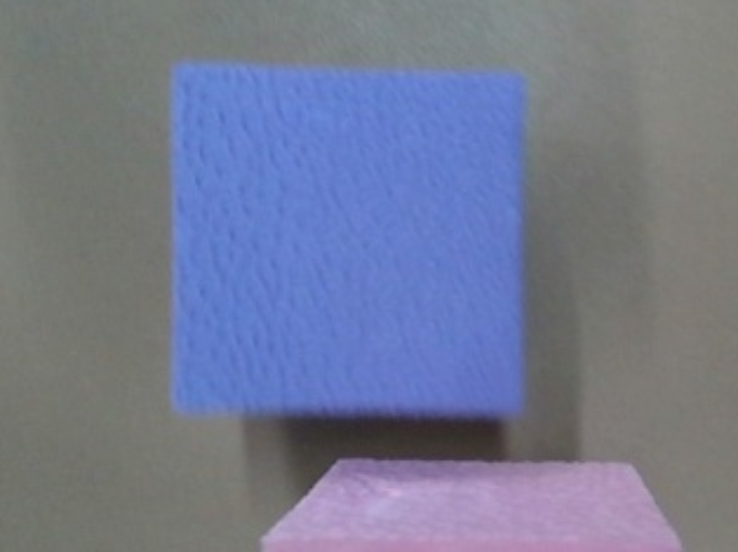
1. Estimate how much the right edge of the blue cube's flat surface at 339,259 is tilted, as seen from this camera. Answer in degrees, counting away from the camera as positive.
-6
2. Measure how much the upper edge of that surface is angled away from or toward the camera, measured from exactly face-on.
Away by 1 degree.
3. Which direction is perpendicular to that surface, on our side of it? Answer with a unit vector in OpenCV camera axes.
(-0.07, -0.01, -1.00)
